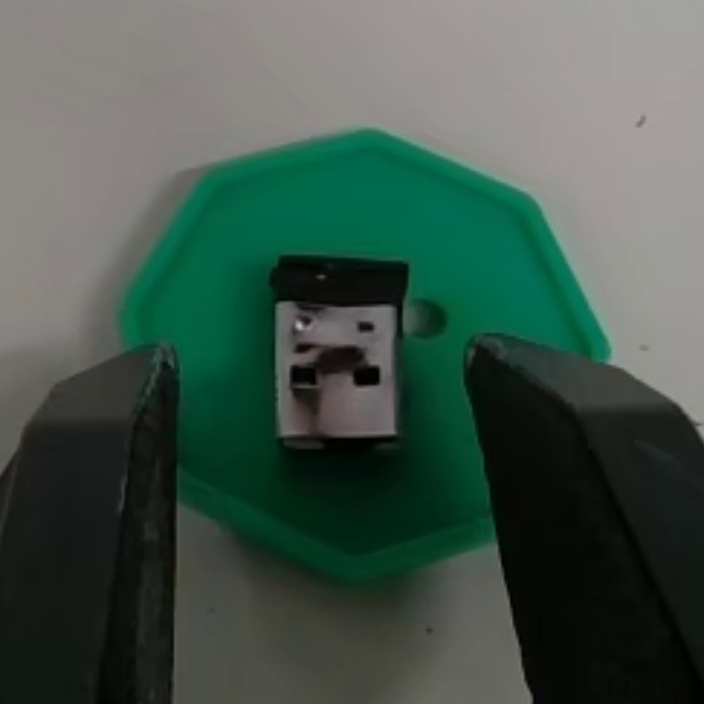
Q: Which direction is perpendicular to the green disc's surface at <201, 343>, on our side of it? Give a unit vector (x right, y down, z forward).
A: [0.07, -0.45, -0.89]
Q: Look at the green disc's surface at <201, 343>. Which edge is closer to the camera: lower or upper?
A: The lower edge.
